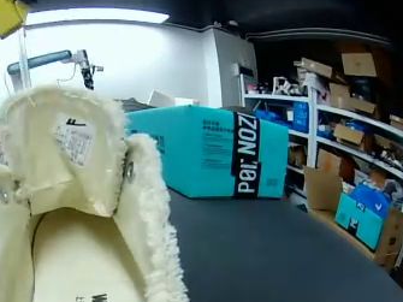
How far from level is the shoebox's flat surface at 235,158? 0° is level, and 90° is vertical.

89°

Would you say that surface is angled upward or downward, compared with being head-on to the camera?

downward

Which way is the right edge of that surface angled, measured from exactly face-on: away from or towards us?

away from us

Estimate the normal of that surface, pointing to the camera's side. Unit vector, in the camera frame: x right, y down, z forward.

x=0.54, y=0.12, z=-0.83

